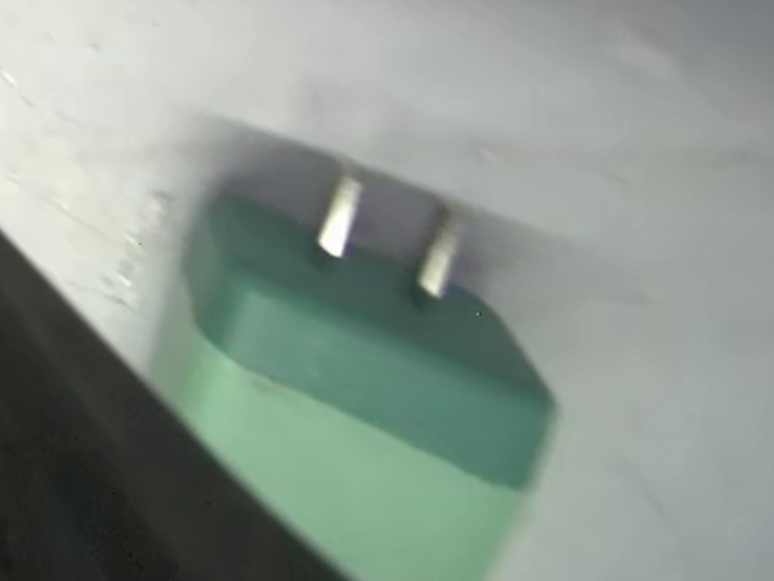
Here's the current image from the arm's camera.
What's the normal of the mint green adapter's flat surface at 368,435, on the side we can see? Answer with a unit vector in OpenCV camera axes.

x=0.20, y=0.46, z=-0.86

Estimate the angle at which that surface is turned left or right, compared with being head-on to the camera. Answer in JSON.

{"direction": "right", "degrees": 11}

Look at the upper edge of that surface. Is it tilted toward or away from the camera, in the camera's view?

Toward

